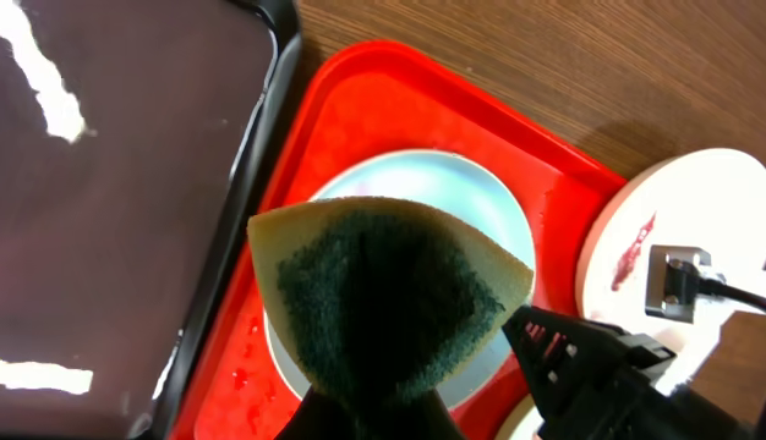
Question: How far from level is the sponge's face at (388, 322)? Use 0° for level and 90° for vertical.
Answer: 36 degrees

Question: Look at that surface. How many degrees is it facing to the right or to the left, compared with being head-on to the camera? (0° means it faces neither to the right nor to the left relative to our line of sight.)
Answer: 1 degree to the right

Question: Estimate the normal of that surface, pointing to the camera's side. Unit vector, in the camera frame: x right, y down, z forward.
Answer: (0.00, -0.32, -0.95)

